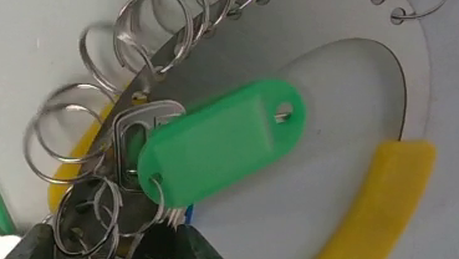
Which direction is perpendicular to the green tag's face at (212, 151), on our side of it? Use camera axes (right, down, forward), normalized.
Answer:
(0.33, 0.10, -0.94)
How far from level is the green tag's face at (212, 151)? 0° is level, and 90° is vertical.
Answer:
7°.
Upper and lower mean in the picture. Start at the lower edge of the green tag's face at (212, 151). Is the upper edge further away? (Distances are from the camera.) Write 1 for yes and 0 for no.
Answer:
0
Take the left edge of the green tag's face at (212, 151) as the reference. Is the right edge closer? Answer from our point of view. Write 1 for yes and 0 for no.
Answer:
0
